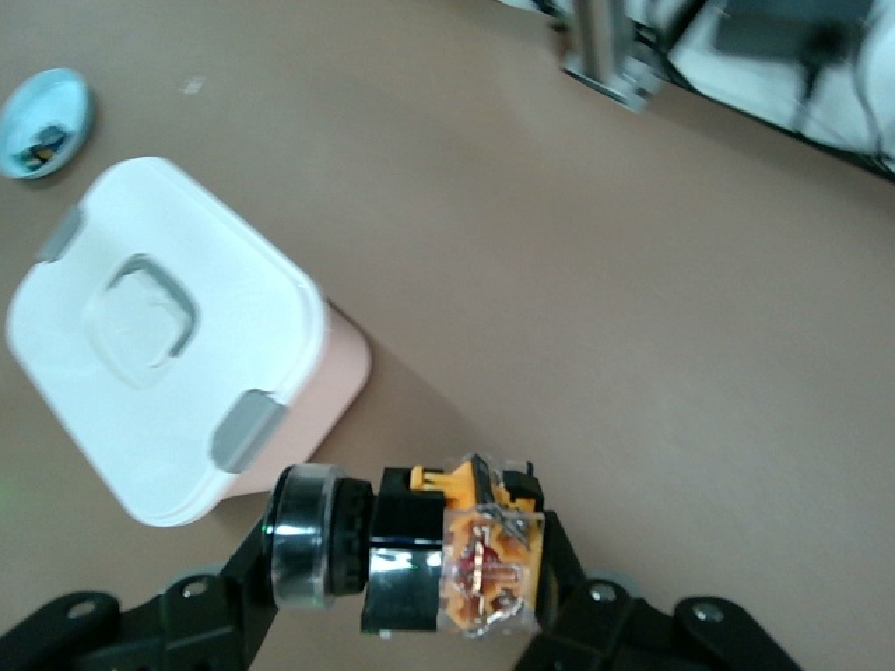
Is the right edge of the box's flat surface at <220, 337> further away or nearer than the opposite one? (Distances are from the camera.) Nearer
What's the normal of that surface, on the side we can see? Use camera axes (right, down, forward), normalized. (-0.37, -0.22, -0.90)
